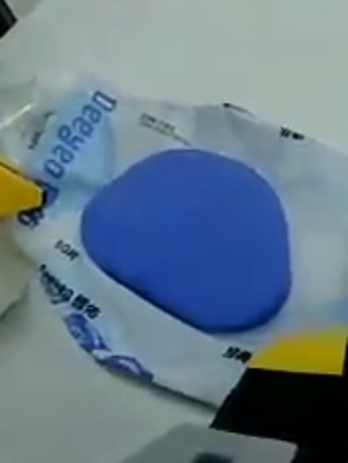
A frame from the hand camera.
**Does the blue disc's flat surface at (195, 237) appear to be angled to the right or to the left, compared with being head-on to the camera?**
To the left.

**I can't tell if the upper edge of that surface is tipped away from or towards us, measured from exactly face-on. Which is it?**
Away from us.

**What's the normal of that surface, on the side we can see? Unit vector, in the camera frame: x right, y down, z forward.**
(-0.50, -0.45, -0.74)

